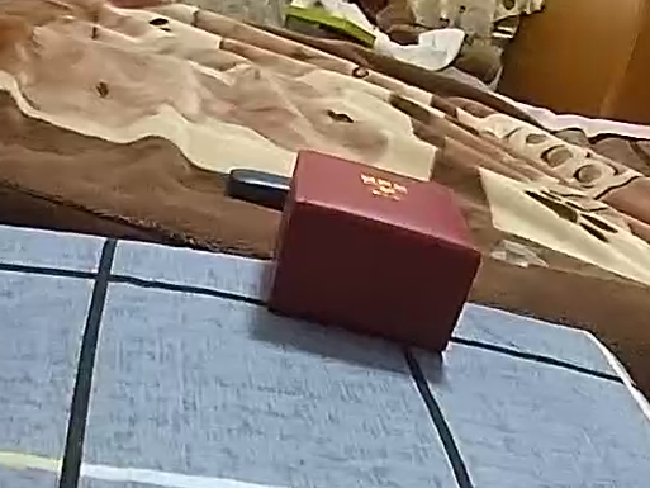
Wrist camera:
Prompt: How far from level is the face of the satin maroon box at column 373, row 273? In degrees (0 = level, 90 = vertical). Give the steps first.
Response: Normal (right, down, forward): (0.02, 0.34, -0.94)
Up: (0.27, -0.90, -0.34)
Result: 89 degrees

